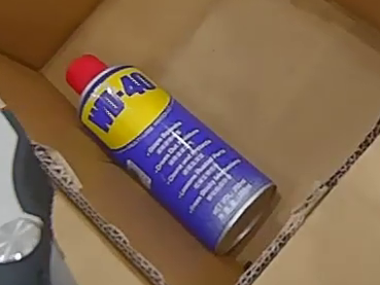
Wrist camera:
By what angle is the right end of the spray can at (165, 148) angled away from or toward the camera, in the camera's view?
24 degrees toward the camera
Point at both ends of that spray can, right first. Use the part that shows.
(254, 230) and (72, 62)
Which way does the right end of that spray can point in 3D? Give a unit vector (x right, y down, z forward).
[0.69, 0.63, -0.36]
